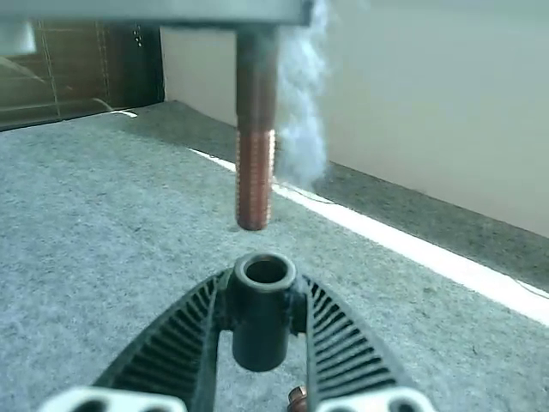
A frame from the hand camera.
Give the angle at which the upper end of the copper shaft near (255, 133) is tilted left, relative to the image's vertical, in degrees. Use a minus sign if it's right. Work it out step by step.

Ends: upper (262, 26); lower (249, 229)
Result: -3

